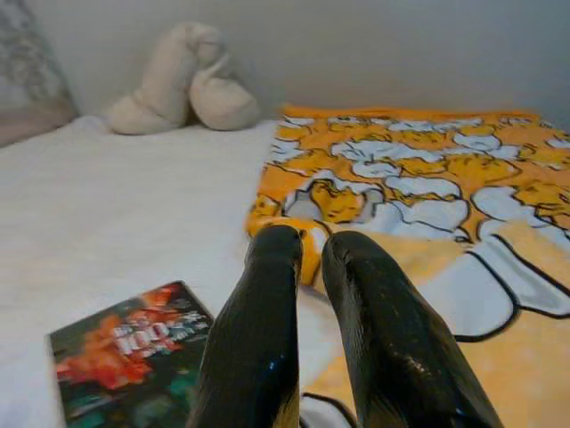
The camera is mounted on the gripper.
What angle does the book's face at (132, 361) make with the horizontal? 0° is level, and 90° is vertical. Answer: 4°
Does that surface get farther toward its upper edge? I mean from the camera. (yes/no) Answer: yes
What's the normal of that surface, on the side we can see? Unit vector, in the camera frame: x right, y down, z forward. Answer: x=-0.07, y=-0.91, z=-0.40
